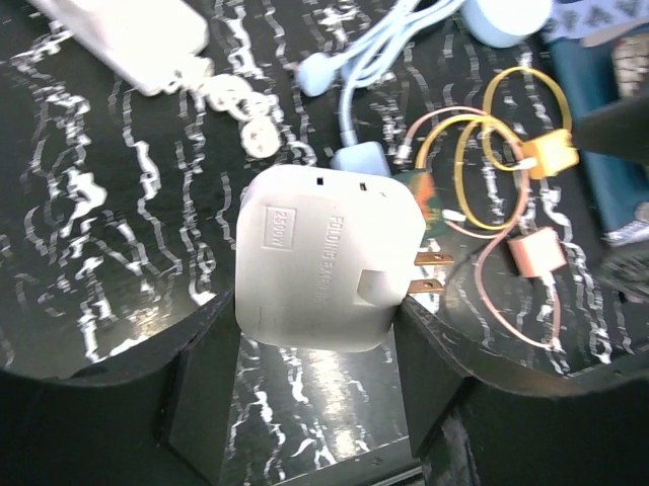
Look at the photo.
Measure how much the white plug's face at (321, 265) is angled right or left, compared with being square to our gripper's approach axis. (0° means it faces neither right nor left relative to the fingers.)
Right by 1°.

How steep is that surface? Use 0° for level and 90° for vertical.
42°.

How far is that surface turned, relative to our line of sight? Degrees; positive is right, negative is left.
0

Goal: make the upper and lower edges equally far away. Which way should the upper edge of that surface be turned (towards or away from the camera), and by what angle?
Turn it away from the camera by 38°.

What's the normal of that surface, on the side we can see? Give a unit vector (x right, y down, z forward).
[0.00, 0.57, -0.82]

